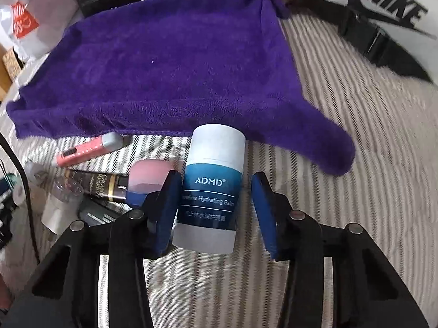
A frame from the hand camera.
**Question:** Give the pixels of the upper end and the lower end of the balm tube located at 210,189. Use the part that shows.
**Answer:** 218,124 and 202,253

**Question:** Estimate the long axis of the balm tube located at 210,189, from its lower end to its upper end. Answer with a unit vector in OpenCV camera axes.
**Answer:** [0.11, -0.96, 0.26]

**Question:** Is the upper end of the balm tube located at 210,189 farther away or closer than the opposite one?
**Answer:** Farther away

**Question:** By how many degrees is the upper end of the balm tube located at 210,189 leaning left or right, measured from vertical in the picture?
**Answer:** Right by 7 deg

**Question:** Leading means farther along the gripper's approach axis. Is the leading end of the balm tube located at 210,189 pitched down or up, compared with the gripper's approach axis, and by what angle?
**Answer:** Up by 49 deg

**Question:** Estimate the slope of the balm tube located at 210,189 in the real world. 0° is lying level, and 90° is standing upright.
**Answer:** 4 deg

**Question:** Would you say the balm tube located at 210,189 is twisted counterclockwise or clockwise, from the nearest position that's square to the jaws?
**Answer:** Clockwise

